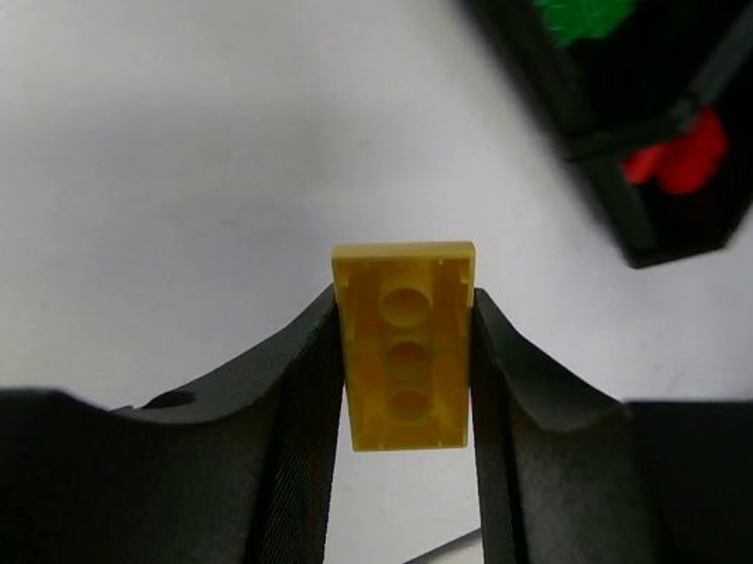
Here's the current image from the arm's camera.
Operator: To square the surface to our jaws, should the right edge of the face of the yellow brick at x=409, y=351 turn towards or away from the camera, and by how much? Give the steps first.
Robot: Normal (right, down, forward): [-0.03, 0.51, -0.86]
Line between the fingertips: [0.99, 0.02, -0.10]
Result: Turn it towards the camera by 4 deg
